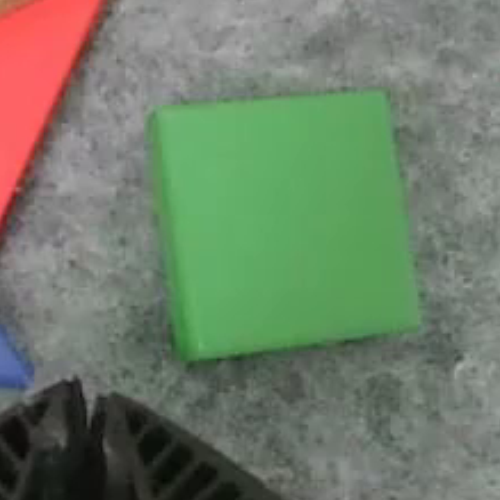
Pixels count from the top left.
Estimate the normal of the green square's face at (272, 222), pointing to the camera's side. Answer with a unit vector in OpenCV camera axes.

(0.30, -0.13, -0.95)

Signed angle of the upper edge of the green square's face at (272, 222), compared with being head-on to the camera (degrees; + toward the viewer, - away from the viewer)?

-9

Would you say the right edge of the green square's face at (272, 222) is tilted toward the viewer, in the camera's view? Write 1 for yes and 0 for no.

0

